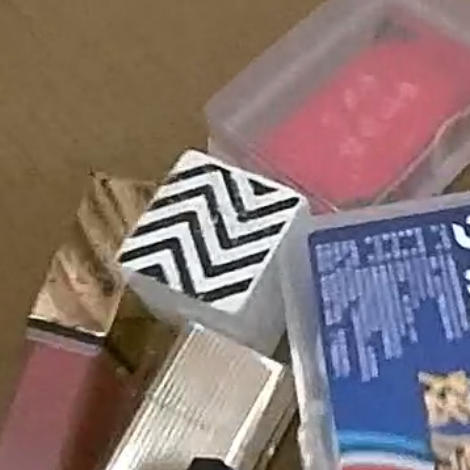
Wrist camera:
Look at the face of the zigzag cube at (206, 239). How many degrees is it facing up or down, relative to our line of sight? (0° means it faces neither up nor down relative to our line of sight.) 29° up.
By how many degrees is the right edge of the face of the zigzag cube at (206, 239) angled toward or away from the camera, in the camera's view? 14° toward the camera.
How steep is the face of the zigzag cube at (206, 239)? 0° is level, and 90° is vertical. 1°.
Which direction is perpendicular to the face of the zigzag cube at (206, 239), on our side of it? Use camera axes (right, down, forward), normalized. [-0.18, -0.48, -0.86]
